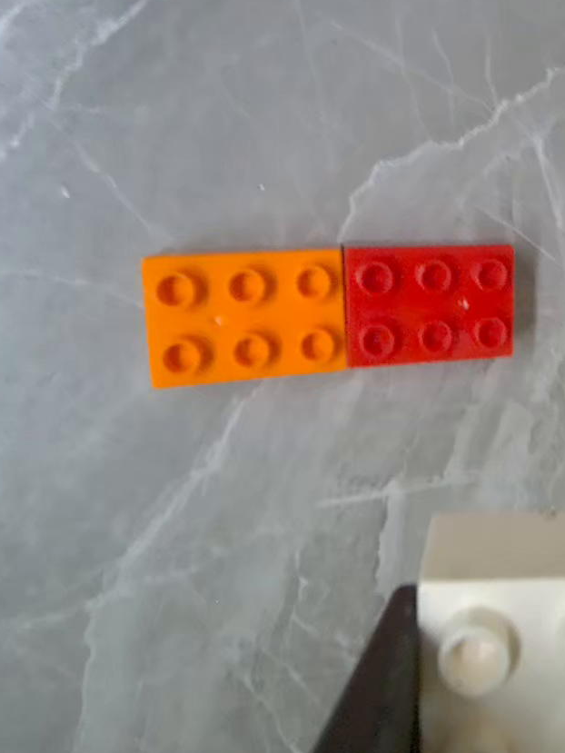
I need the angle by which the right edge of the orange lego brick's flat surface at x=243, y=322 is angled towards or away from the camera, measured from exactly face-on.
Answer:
7 degrees towards the camera
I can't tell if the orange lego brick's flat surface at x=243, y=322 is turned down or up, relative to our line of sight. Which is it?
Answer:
down
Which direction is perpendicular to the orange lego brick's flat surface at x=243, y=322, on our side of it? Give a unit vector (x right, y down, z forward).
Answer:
x=-0.07, y=0.23, z=-0.97
